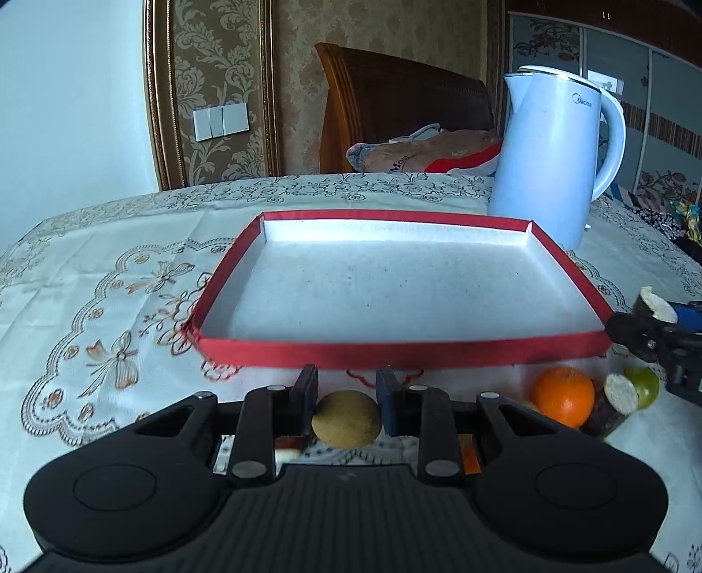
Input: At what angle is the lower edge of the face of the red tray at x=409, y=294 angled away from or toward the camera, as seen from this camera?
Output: 52° toward.
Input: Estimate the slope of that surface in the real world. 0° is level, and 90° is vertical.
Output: 1°.
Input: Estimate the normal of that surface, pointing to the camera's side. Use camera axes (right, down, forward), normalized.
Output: x=0.01, y=-0.80, z=-0.60
